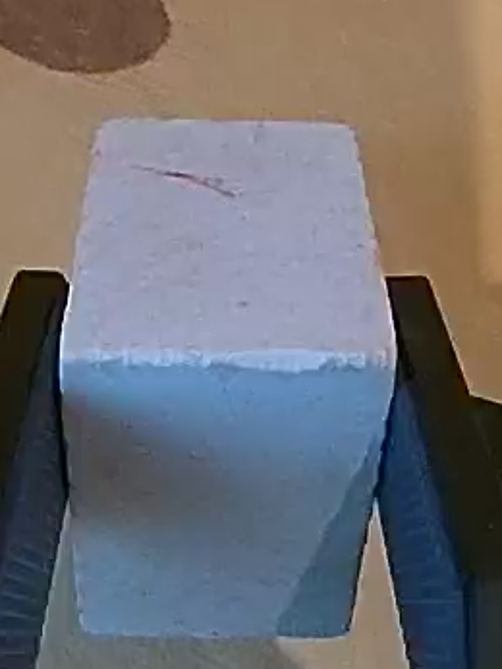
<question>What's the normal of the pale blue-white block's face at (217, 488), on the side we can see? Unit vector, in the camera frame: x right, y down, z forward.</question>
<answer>[-0.02, 0.68, -0.74]</answer>
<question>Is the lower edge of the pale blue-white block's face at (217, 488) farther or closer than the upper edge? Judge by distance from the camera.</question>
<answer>Farther.</answer>
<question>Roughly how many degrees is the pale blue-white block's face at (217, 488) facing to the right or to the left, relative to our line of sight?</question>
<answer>4° to the left.</answer>
